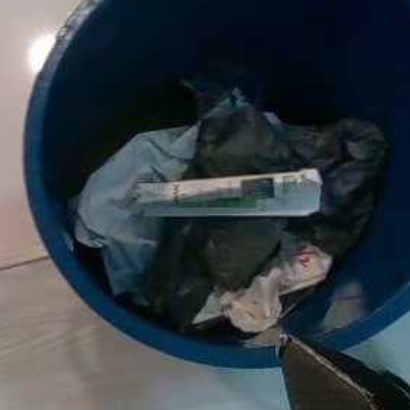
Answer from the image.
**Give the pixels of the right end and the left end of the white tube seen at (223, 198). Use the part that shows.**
(322, 193) and (132, 202)

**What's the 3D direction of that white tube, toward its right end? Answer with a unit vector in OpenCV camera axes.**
x=1.00, y=-0.03, z=-0.08

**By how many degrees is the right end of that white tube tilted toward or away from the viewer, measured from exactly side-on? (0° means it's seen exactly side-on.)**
toward the viewer by 3 degrees

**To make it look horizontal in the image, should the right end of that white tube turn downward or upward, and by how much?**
turn it downward by 3 degrees

